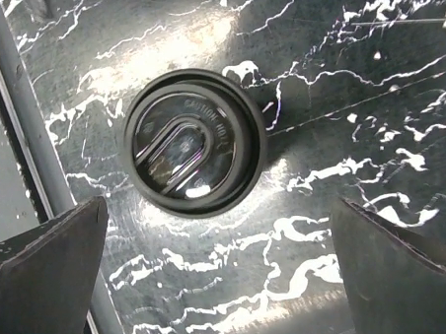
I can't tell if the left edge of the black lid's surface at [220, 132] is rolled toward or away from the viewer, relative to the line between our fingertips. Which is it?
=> away from the viewer
